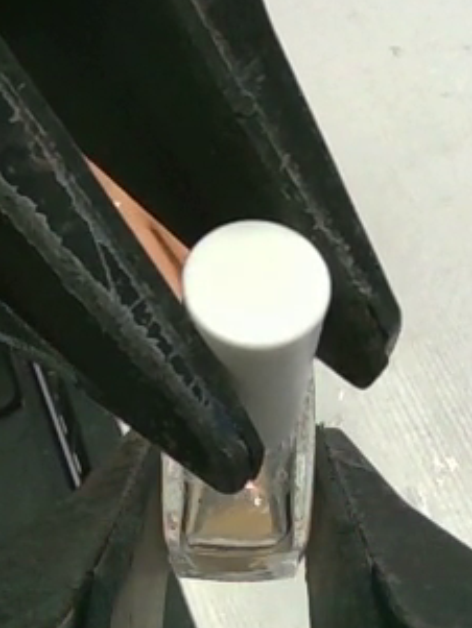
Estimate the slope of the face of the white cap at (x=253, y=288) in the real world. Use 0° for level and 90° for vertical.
11°.

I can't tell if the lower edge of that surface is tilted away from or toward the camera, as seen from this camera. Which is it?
Toward the camera.

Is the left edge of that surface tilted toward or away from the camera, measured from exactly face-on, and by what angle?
1° toward the camera.

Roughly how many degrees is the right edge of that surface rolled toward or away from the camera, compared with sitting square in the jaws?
0°.

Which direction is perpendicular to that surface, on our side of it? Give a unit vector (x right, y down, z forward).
[-0.01, -0.42, -0.91]

